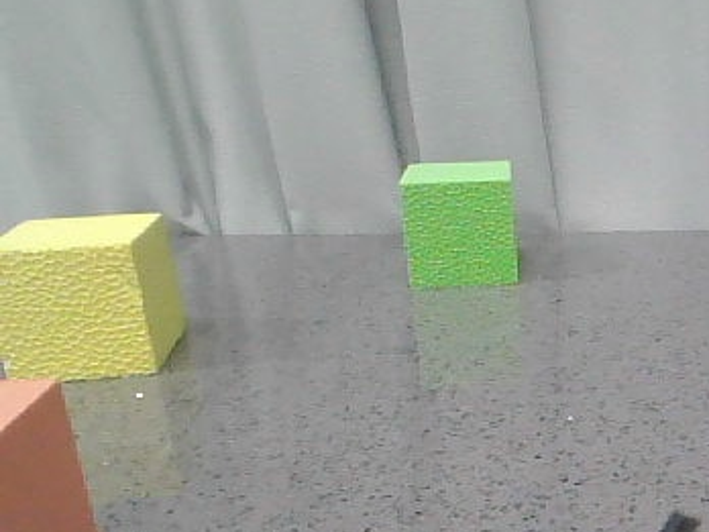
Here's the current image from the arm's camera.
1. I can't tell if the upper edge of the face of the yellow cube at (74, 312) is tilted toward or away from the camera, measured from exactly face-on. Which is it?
Toward the camera.
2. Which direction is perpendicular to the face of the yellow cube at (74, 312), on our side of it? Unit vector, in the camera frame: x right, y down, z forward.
(-0.02, 0.28, -0.96)
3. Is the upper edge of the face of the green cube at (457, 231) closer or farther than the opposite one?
Closer.
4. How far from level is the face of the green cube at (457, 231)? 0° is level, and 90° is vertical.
88°.
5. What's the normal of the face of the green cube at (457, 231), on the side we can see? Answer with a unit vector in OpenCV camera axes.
(-0.13, 0.30, -0.95)
